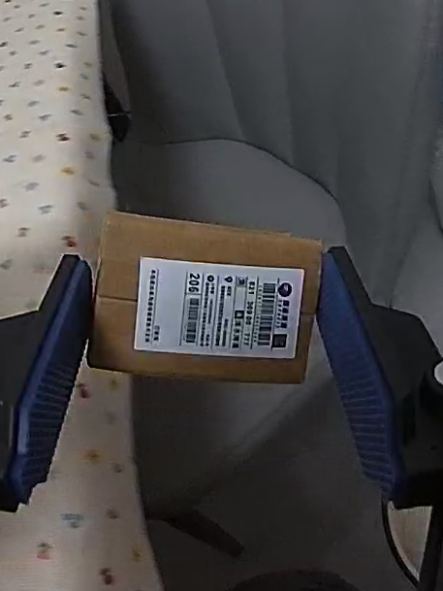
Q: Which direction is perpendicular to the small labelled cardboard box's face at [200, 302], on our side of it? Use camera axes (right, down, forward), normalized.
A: x=0.11, y=0.05, z=-0.99
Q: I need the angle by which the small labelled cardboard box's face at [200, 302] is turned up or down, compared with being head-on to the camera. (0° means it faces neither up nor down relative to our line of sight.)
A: down by 4 degrees
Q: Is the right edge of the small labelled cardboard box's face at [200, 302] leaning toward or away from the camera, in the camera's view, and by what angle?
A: away from the camera by 4 degrees
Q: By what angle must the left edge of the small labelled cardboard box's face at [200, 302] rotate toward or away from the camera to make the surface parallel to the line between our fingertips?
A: turn it away from the camera by 4 degrees
